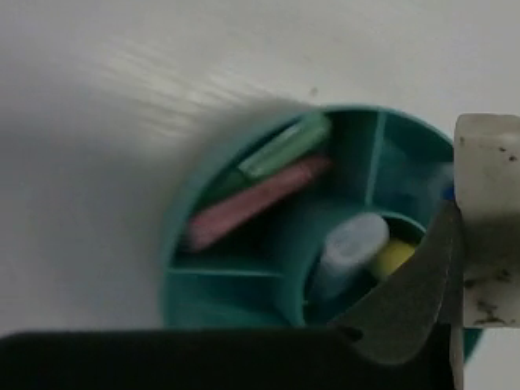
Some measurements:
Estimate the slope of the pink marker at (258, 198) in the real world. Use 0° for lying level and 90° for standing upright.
26°

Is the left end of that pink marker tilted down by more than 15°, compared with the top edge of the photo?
yes

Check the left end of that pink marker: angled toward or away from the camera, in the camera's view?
toward the camera

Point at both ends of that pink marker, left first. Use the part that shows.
(182, 243) and (328, 157)

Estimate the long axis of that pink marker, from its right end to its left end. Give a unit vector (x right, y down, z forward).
[-0.71, 0.43, -0.55]

